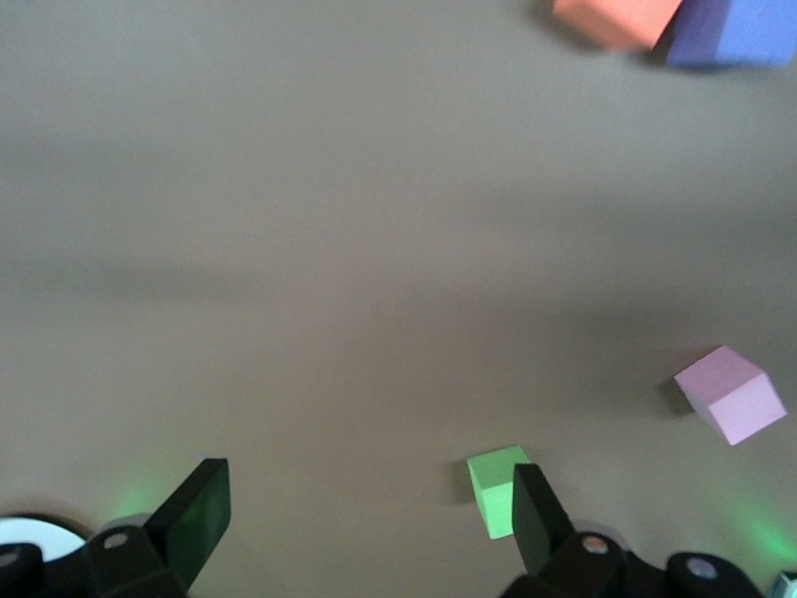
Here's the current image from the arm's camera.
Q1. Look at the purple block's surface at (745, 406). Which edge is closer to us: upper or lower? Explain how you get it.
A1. Normal (right, down, forward): x=0.00, y=0.26, z=-0.96
Result: upper

